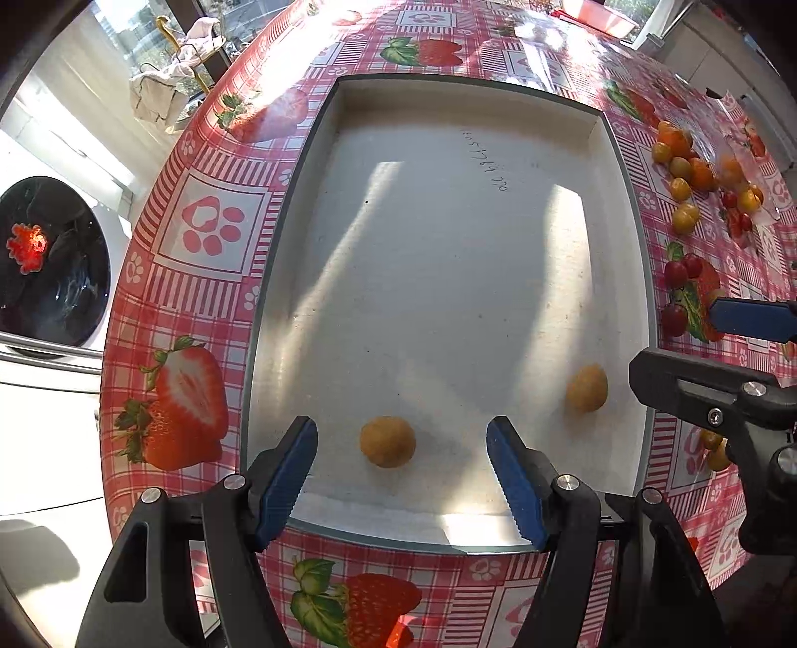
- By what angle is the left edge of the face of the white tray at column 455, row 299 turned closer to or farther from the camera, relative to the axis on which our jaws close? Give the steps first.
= Normal (right, down, forward): [-0.06, -0.20, -0.98]
Line between the fingertips: [1.00, 0.01, 0.00]
Result: Farther by 4°
